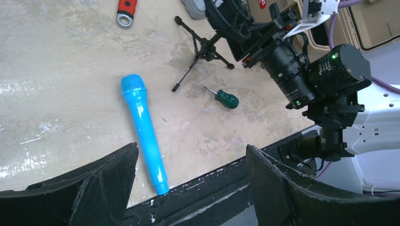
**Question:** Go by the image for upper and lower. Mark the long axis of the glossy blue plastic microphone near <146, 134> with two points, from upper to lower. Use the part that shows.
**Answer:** <129, 74> and <163, 194>

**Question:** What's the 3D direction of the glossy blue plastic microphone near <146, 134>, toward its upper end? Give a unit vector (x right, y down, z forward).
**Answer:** [-0.27, -0.96, 0.00]

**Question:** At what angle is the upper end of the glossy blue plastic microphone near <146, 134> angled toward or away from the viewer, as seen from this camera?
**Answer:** Toward by 2 deg

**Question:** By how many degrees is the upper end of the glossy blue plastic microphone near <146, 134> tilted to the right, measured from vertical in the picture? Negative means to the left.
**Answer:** -16

